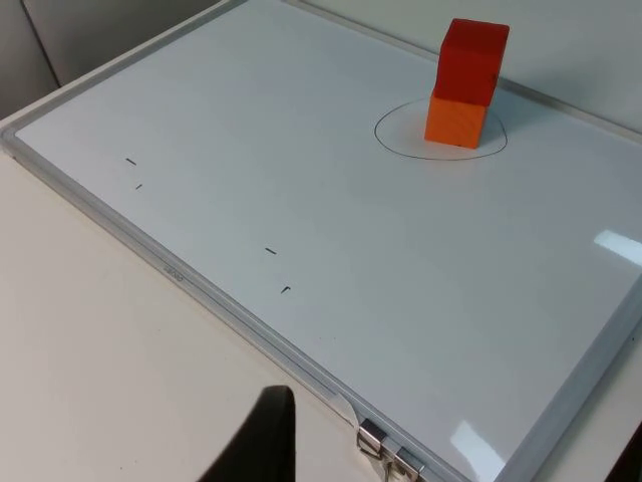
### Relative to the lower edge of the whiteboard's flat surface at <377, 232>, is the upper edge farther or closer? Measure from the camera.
farther

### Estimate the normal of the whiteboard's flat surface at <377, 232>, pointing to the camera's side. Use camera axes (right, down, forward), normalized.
(-0.06, -0.66, -0.74)

